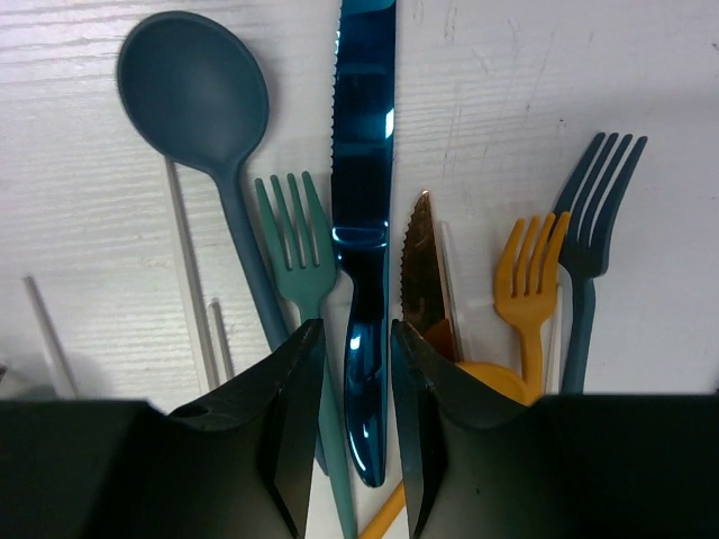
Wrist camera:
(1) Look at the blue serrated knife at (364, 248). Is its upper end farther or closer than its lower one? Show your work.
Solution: Ends: upper (360, 0); lower (368, 485)
Axis, lower to upper (right, down, forward): x=-0.02, y=-0.94, z=-0.34
Result: Closer
